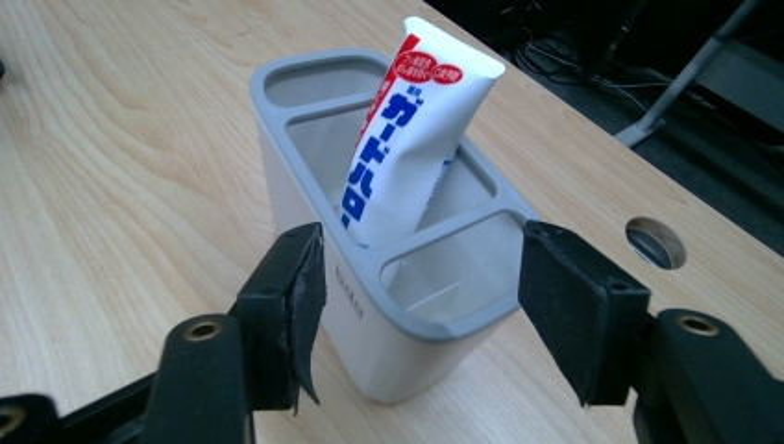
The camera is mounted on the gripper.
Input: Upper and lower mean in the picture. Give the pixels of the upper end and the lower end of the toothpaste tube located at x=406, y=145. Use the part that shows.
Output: x=456, y=37 and x=360, y=243
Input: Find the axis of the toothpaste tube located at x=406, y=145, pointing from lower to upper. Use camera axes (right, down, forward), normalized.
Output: x=0.41, y=-0.84, z=-0.35
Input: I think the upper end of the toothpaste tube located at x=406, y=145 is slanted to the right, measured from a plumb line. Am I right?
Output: Yes
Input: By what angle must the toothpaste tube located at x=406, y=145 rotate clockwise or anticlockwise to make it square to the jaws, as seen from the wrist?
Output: Turn it anticlockwise by 24°
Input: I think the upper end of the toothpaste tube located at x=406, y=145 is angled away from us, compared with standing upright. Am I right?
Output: Yes
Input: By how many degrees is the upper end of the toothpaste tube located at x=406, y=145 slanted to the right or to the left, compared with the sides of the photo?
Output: To the right by 25°
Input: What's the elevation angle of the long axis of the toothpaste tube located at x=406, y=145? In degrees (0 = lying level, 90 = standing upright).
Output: 56°
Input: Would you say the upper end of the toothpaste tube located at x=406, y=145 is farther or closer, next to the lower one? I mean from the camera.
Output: Closer
